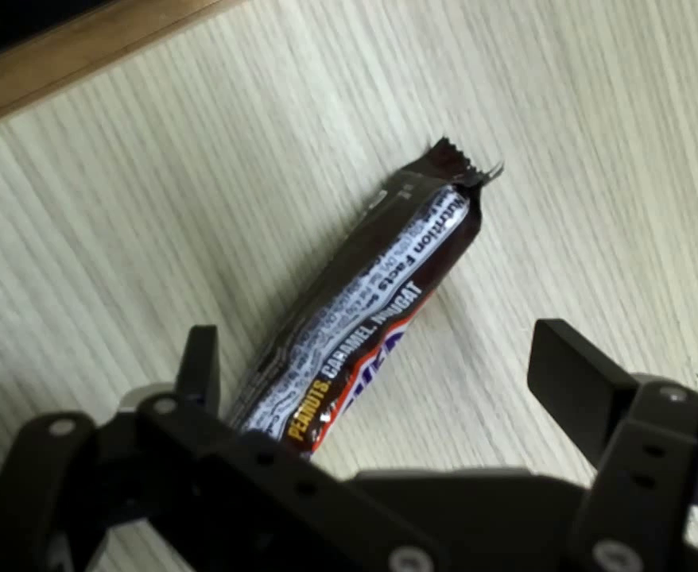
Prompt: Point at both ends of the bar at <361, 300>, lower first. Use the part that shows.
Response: <259, 447> and <468, 146>

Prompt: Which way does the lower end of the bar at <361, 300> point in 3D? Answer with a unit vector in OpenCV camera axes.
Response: [-0.56, 0.82, 0.11]

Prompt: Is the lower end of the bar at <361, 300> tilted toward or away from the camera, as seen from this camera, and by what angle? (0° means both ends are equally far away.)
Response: 8° away from the camera

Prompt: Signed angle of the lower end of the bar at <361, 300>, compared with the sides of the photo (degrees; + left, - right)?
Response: 35

